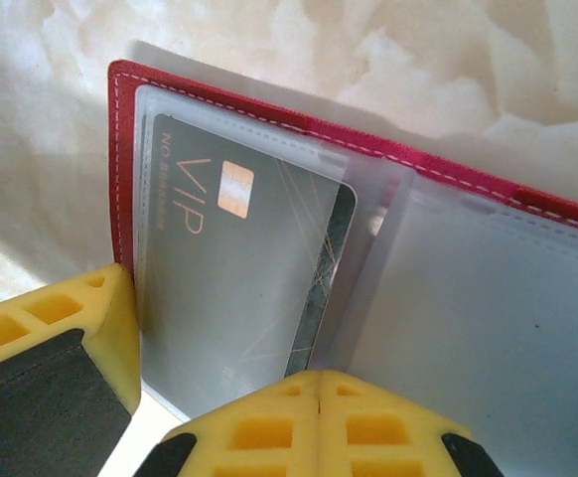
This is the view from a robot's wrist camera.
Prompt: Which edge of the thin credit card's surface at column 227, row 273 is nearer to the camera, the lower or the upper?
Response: upper

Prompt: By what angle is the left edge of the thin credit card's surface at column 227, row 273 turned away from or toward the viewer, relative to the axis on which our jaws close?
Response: away by 24°

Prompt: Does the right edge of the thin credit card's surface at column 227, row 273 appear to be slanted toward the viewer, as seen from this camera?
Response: yes

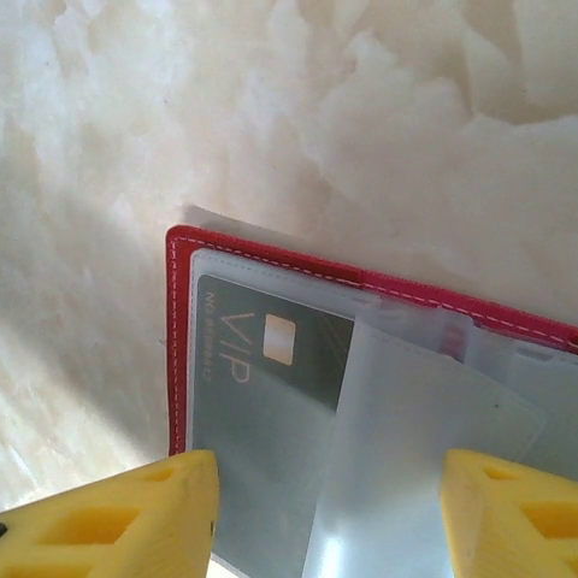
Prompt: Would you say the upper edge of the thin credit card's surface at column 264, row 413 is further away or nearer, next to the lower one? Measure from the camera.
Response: nearer

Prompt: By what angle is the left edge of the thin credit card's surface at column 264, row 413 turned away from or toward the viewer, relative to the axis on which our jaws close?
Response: away by 34°

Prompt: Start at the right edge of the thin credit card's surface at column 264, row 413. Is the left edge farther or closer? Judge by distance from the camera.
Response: farther

